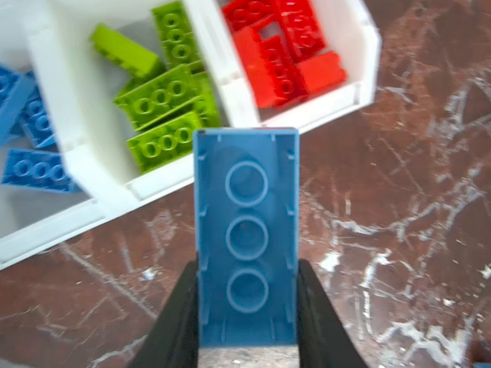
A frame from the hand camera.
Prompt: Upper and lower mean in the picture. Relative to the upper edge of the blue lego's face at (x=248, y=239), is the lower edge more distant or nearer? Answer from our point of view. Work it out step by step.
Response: Normal (right, down, forward): x=-0.02, y=0.23, z=-0.97
Result: more distant

